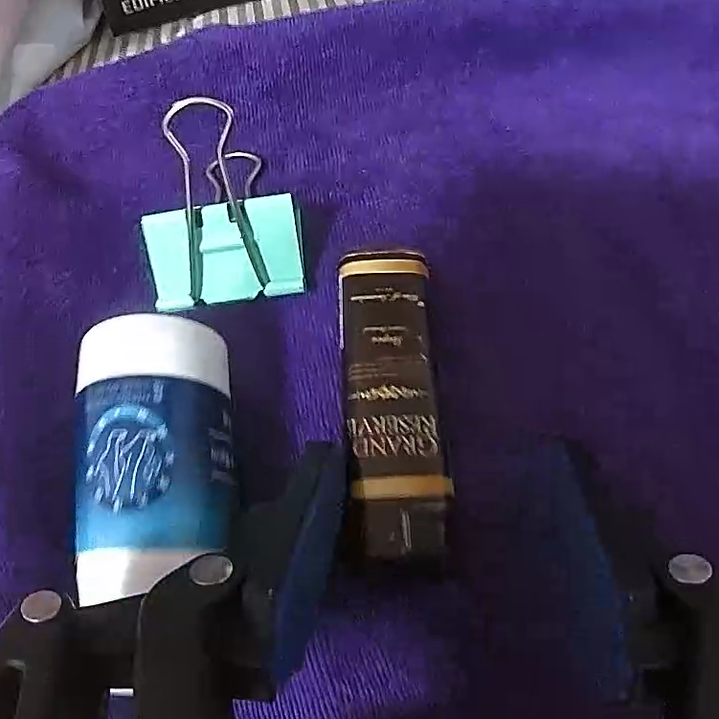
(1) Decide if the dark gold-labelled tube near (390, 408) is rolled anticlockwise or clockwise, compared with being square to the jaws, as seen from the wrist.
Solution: anticlockwise
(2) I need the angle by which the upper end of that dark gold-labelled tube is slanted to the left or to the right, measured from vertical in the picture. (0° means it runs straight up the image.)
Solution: left by 6°
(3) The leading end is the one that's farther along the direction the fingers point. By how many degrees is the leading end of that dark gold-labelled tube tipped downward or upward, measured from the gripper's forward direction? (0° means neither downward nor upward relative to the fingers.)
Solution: up by 46°
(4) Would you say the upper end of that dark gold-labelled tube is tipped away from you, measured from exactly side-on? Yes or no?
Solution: yes
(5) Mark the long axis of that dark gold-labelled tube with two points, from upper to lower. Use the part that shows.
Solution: (376, 250) and (408, 565)
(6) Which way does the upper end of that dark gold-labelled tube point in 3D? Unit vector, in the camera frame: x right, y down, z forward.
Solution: (-0.07, -0.91, 0.41)
